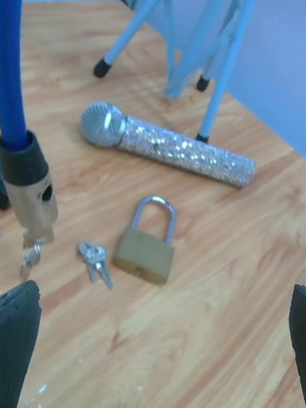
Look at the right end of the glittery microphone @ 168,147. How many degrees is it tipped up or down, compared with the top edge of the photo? 19° down
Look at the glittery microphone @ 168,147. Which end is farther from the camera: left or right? Right
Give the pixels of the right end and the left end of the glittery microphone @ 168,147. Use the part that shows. 253,177 and 81,117
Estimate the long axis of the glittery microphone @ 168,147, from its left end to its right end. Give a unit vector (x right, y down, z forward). [0.90, 0.26, 0.34]
